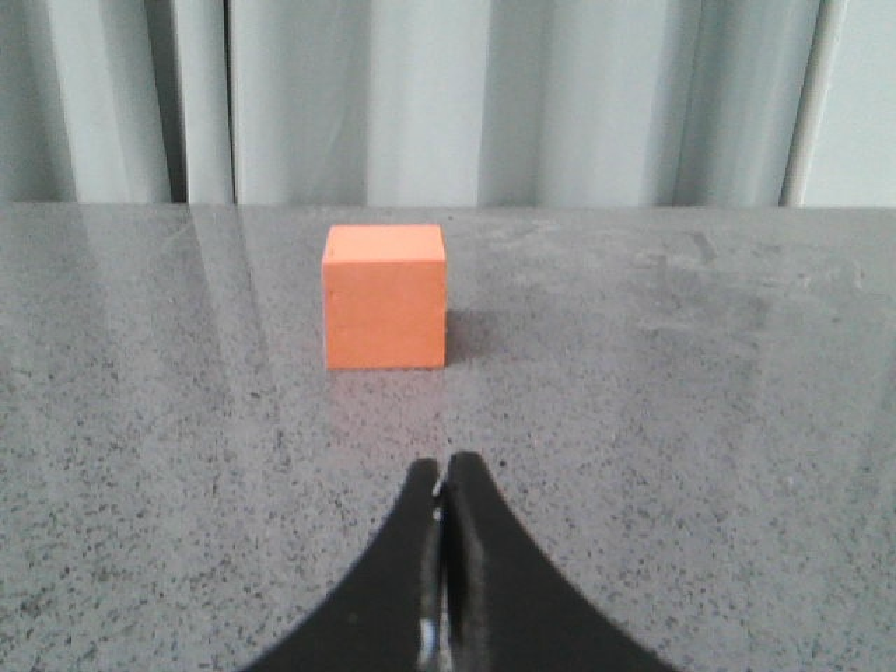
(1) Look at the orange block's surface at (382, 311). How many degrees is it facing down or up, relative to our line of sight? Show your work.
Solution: Normal (right, down, forward): (0.09, 0.43, -0.90)
Result: 23° down
